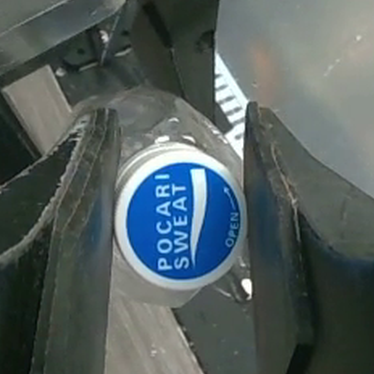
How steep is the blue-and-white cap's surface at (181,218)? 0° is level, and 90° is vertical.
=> 28 deg.
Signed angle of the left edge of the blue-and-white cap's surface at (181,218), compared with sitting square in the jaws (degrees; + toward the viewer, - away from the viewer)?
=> 9
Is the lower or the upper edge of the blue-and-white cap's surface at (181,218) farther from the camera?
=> The lower edge.
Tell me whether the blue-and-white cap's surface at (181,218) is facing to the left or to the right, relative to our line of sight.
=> To the right.
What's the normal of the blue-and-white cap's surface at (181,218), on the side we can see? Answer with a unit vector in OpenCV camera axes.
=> (0.16, 0.18, -0.97)
